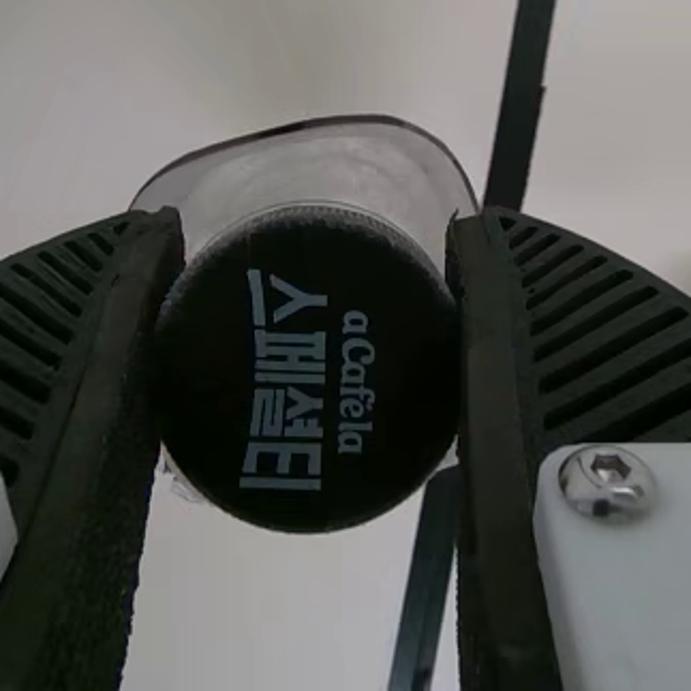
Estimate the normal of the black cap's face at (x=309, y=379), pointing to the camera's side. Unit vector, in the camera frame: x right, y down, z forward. x=-0.01, y=0.32, z=-0.95
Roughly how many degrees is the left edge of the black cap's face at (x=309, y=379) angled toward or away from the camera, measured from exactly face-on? 3° away from the camera
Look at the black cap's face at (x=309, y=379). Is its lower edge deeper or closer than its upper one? deeper
